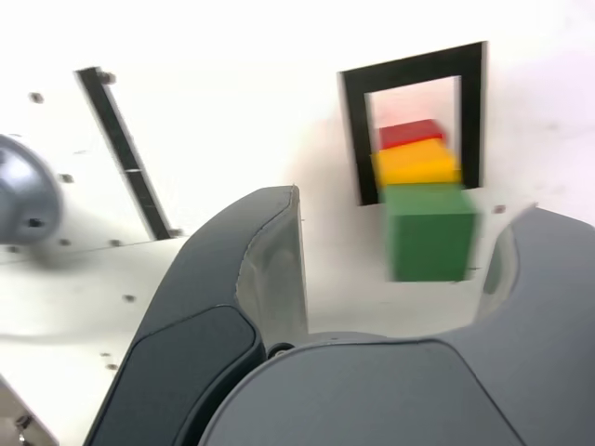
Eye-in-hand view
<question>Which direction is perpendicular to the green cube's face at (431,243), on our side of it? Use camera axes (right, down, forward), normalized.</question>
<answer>x=-0.12, y=0.44, z=-0.89</answer>
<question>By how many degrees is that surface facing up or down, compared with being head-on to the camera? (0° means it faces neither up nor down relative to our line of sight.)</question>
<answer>Down by 30 degrees</answer>
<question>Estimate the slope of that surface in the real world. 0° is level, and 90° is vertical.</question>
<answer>3 degrees</answer>
